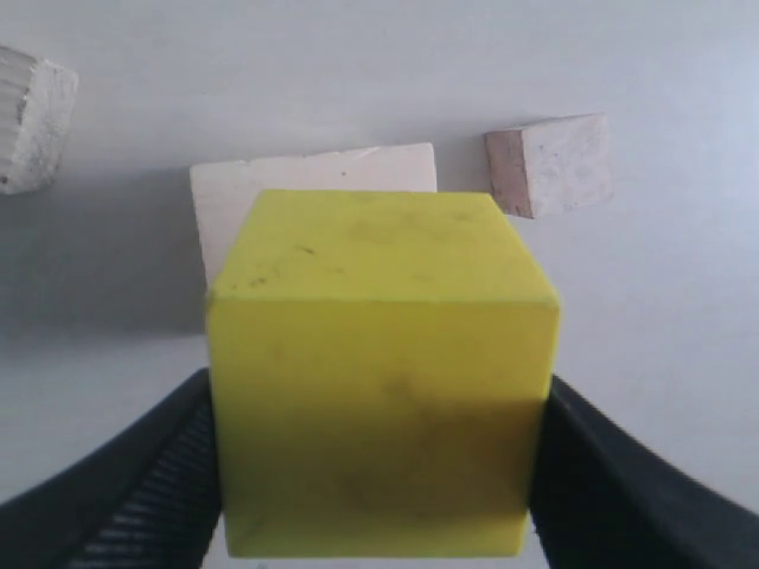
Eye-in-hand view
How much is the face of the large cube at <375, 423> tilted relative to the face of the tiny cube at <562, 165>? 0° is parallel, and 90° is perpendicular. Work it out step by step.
Normal (right, down, forward): [0.04, 0.42, -0.91]
Other normal: [0.23, 0.20, -0.95]
Result: 17°.
